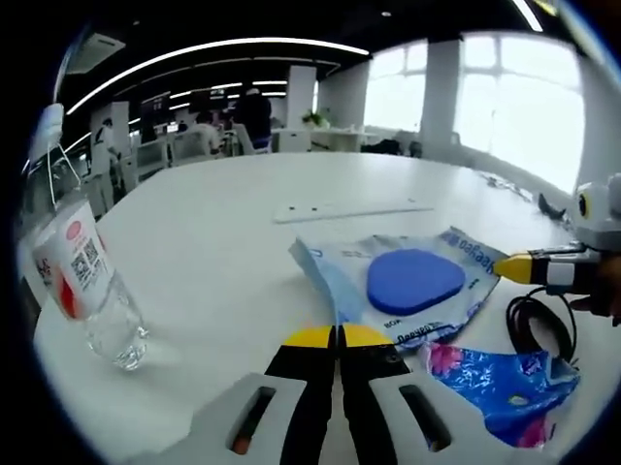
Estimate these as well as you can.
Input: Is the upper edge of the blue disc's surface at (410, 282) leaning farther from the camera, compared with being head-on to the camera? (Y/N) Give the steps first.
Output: Normal (right, down, forward): (0.00, -0.85, -0.53)
Result: Y
